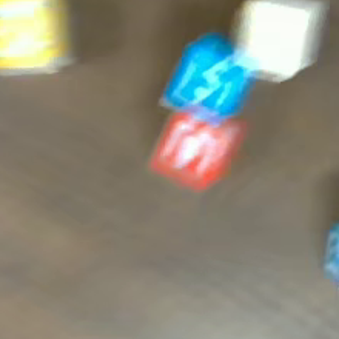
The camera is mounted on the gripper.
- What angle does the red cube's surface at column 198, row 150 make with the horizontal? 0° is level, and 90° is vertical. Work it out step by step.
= Normal (right, down, forward): [0.00, 0.05, -1.00]
Up: [0.04, 0.06, -1.00]
Result: 2 degrees
